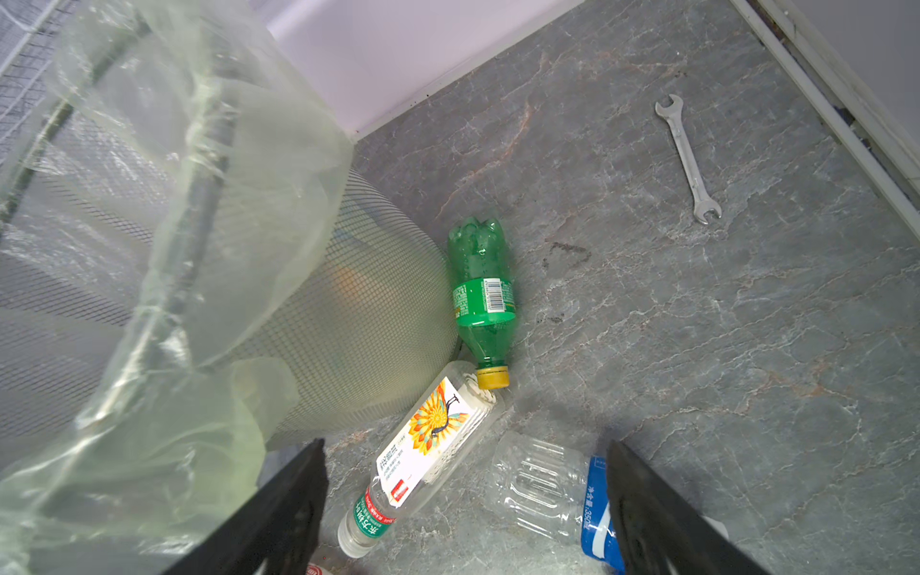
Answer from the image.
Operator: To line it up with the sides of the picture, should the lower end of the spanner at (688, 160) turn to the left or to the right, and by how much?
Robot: Turn it left by 19 degrees.
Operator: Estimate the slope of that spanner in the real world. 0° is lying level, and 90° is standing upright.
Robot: 1 degree.
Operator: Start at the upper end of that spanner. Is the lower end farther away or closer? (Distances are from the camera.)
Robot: Closer.
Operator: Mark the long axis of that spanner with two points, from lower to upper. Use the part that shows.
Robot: (710, 223) and (666, 97)
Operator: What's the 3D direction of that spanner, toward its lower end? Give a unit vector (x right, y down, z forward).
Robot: (0.08, 0.95, -0.30)
